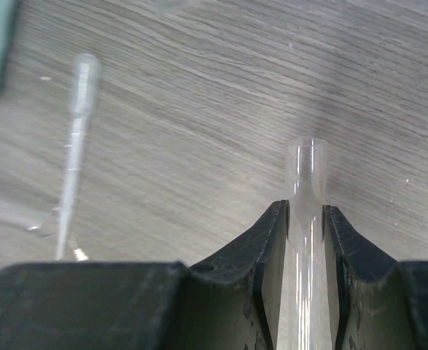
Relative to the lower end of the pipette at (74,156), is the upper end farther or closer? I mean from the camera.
Closer.
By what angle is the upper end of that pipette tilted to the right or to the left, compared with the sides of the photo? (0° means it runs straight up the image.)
8 deg to the right.
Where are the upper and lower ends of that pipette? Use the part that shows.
(89,54) and (59,259)
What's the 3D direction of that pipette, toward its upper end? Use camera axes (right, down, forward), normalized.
x=0.25, y=-0.90, z=-0.36
